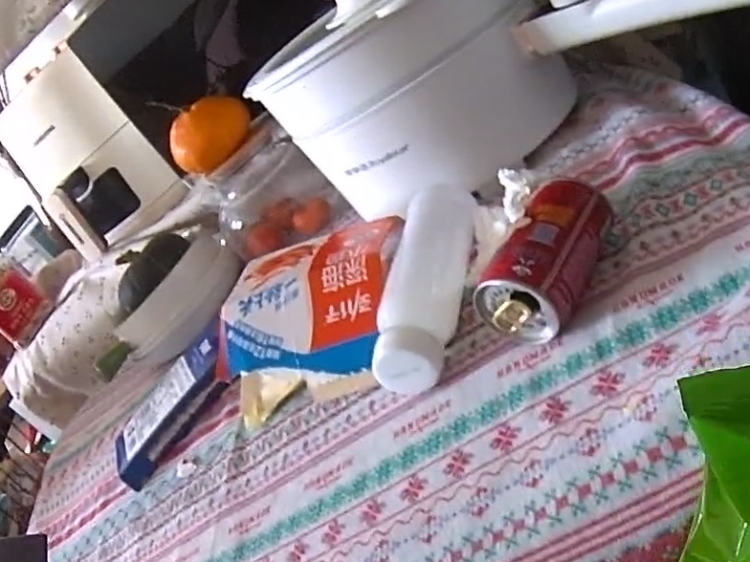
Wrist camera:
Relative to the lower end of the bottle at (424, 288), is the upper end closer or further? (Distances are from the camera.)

further

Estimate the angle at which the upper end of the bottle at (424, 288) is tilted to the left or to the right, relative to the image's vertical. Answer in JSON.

{"direction": "right", "degrees": 12}

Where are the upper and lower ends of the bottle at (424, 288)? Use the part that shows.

(449, 184) and (403, 394)

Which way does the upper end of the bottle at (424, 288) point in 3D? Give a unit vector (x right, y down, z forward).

x=0.18, y=-0.66, z=0.73

